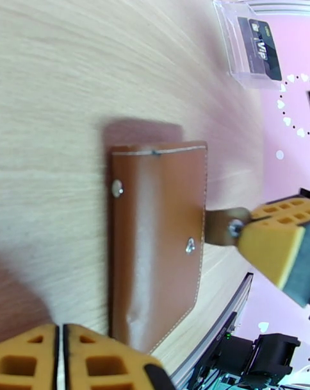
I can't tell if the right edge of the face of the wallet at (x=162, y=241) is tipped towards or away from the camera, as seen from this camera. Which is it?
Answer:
away
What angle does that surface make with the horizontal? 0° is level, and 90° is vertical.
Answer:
2 degrees
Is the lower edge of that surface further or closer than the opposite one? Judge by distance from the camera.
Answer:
further
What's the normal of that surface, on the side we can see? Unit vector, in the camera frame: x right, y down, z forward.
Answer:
x=0.85, y=0.11, z=-0.52
